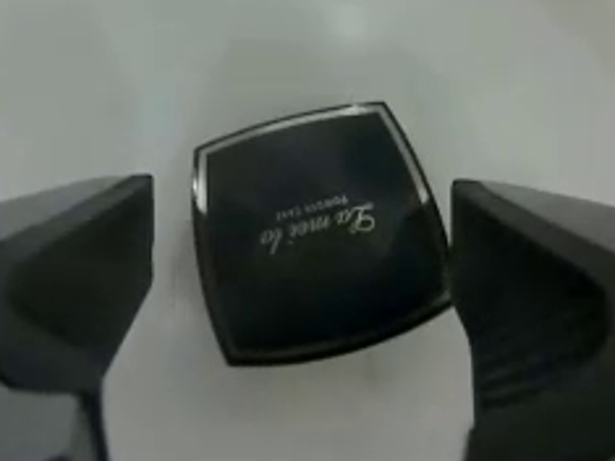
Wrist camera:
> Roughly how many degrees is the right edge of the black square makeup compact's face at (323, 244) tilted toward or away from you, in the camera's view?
0°
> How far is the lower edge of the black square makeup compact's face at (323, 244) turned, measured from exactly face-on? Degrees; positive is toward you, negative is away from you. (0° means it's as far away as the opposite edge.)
3
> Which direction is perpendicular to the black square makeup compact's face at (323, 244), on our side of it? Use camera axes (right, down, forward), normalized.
[-0.04, -0.08, -1.00]
